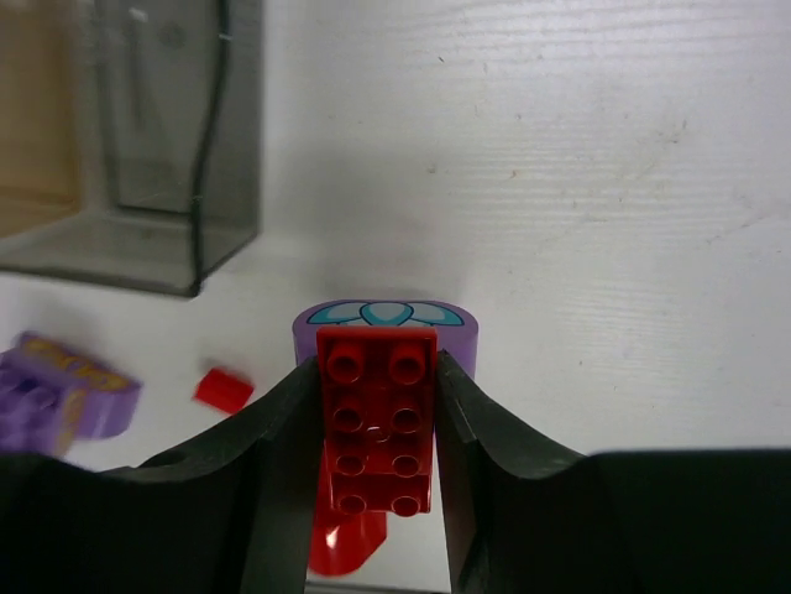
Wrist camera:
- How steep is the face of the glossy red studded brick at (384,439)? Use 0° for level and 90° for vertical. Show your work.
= Normal (right, down, forward): [-0.02, 0.32, -0.95]
Up: [-0.08, 0.36, -0.93]
Result: 4°
